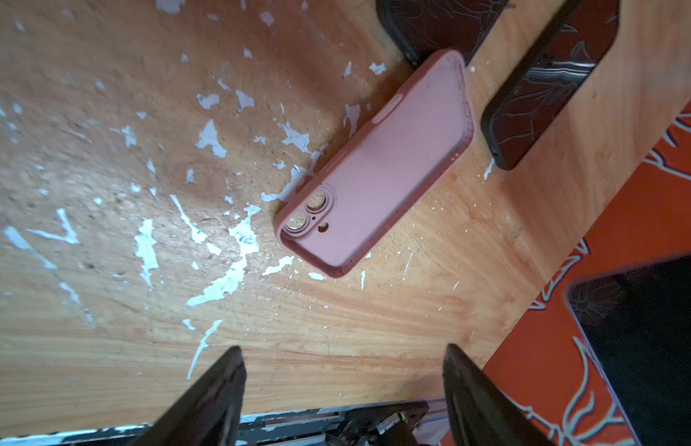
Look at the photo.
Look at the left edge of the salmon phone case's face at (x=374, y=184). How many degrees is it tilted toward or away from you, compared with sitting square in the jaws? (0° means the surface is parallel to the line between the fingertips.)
26 degrees toward.
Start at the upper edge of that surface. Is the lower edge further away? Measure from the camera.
Yes.
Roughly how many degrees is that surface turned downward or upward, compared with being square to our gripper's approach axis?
1 degree down.
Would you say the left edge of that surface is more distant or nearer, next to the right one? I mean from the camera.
Nearer.
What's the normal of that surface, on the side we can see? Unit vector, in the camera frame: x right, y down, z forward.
[0.47, 0.43, -0.77]
